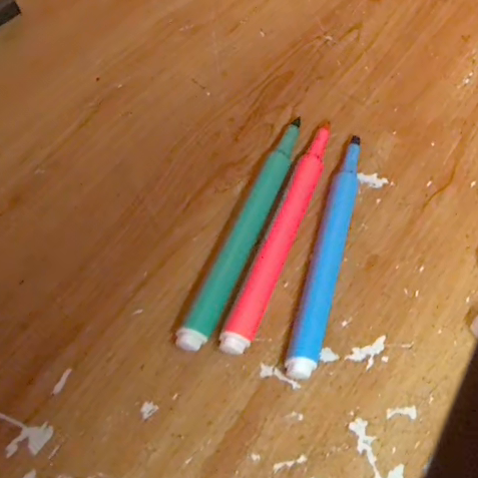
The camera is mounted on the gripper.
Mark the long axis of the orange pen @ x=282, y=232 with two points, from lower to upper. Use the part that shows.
x=229, y=353 and x=327, y=126
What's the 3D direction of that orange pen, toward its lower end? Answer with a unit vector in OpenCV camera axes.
[-0.37, 0.87, -0.34]
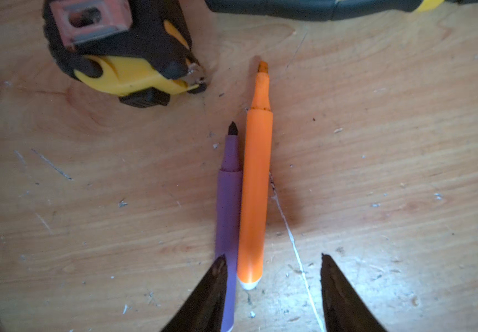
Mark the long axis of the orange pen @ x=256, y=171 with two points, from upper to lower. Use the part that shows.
x=263, y=61 and x=249, y=289
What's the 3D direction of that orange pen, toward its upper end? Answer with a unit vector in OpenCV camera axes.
[0.06, -0.99, -0.09]
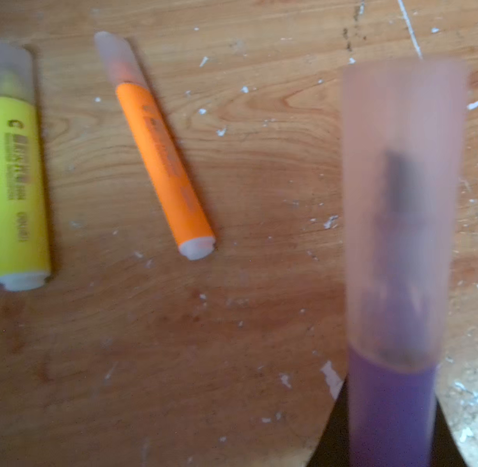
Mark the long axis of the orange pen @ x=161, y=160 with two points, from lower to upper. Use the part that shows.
x=202, y=257 and x=106, y=31
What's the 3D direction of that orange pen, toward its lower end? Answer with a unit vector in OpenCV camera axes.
[0.38, 0.85, -0.38]
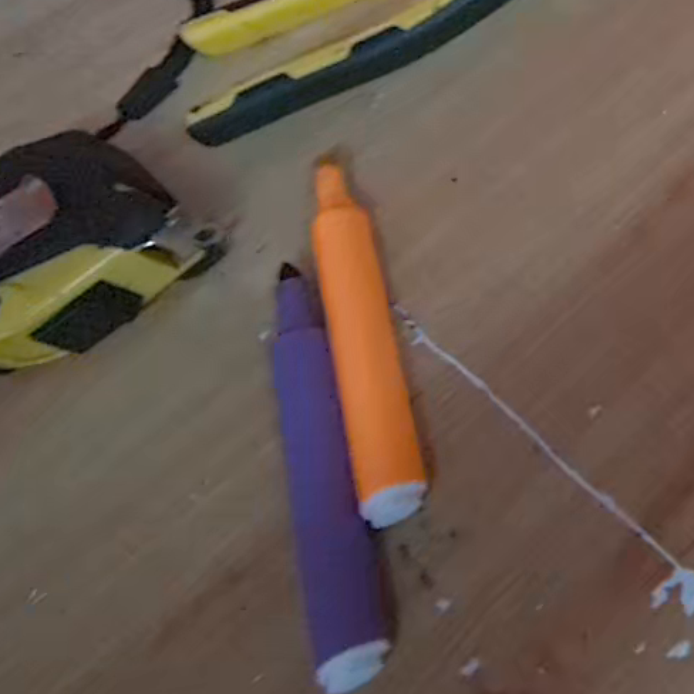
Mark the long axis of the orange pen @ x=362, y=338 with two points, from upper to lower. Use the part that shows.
x=327, y=161 and x=399, y=521
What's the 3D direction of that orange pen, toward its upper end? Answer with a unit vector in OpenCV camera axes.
[-0.22, -0.84, 0.50]
